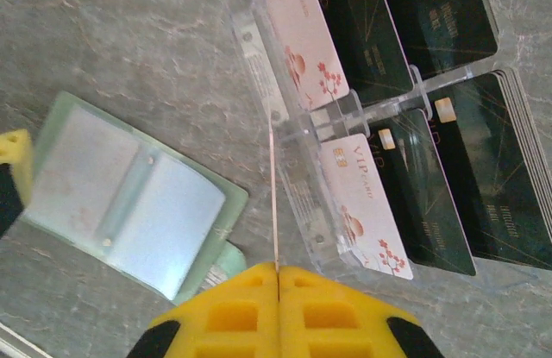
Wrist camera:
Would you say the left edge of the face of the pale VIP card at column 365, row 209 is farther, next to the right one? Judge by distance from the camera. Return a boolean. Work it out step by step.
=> Normal (right, down, forward): x=-0.86, y=0.34, z=-0.38
Result: True
